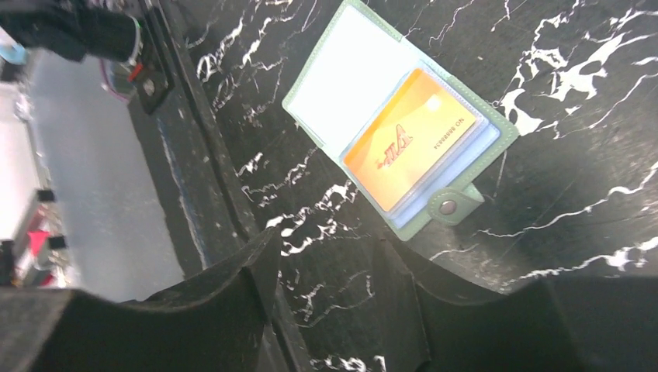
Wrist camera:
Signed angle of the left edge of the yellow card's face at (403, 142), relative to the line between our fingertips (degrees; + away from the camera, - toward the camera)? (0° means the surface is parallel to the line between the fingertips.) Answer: 37
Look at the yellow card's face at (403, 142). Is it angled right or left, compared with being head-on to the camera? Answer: left
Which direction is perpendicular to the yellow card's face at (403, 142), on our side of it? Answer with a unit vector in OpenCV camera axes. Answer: (-0.60, 0.03, -0.80)
